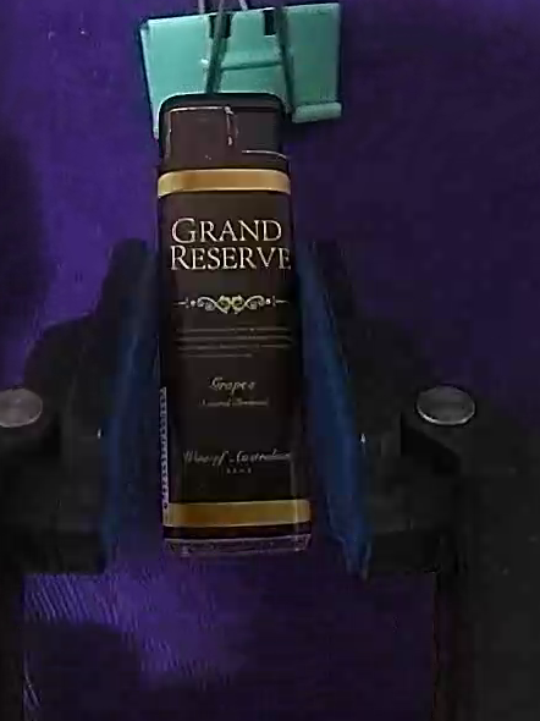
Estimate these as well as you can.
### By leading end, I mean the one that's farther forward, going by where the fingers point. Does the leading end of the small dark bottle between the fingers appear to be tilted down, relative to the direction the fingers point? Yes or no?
No.

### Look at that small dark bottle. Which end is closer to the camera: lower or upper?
The lower end.

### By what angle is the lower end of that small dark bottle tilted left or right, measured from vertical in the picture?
2 degrees right.

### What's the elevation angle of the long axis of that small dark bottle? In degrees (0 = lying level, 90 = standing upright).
1 degree.

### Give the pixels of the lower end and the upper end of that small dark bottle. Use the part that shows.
(237, 554) and (220, 95)

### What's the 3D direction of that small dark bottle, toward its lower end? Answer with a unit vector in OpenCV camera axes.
x=0.05, y=0.99, z=-0.14

